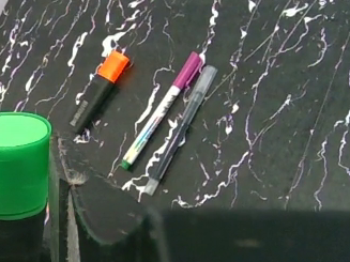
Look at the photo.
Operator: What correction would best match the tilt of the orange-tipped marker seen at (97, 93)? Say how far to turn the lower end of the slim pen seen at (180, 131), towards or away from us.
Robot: turn it away from us by 10 degrees
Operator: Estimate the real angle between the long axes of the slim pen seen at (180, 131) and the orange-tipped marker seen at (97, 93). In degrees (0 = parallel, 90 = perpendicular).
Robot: 11 degrees
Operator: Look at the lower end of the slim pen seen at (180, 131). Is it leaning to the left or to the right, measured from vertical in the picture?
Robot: left
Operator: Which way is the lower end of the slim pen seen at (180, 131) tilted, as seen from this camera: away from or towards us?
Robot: towards
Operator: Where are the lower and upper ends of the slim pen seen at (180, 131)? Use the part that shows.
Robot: (149, 194) and (212, 66)
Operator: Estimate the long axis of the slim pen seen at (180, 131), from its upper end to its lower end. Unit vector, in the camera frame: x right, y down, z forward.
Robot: x=-0.43, y=0.88, z=-0.17
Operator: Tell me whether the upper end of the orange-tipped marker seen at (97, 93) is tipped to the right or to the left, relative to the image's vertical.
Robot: right
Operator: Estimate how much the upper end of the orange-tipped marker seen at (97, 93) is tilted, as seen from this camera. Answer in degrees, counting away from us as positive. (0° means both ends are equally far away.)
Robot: -1
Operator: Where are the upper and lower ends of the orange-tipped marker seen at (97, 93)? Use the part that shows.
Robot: (121, 53) and (73, 132)
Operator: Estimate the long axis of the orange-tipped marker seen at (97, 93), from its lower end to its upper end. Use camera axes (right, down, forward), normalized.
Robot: x=0.52, y=-0.85, z=0.00
